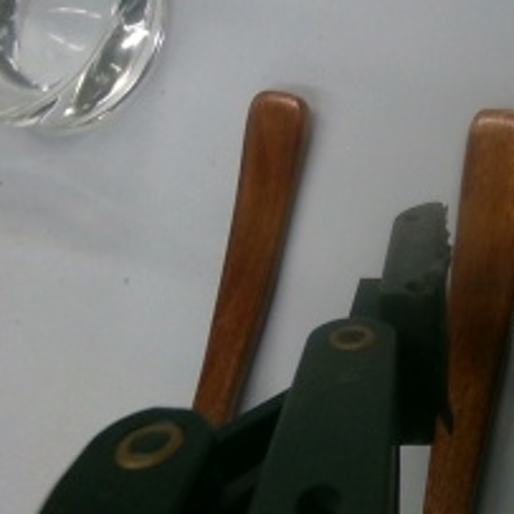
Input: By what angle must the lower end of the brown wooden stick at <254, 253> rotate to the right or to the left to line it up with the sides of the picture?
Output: turn it 13 degrees right
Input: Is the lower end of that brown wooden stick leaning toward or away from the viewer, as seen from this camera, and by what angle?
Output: 5 degrees away
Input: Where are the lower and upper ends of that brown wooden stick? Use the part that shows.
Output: <214, 423> and <291, 95>
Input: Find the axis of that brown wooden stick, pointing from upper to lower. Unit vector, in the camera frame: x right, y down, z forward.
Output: (-0.21, 0.97, 0.09)
